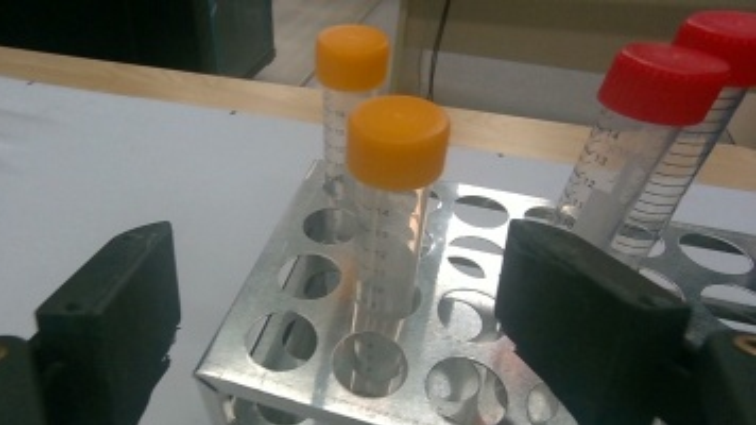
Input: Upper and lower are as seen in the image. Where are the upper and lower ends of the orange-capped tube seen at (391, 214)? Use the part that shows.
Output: (400, 96) and (381, 328)
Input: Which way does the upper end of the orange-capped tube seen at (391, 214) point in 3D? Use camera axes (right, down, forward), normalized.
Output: x=0.04, y=-0.74, z=-0.67
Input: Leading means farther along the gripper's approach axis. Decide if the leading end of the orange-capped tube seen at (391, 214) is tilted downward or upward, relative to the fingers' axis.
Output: down
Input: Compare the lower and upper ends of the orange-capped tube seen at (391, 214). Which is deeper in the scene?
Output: lower
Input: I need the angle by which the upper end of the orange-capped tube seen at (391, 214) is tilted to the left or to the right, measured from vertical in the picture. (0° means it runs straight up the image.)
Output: right by 5°
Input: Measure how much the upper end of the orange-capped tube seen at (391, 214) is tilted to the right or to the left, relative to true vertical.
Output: left by 3°
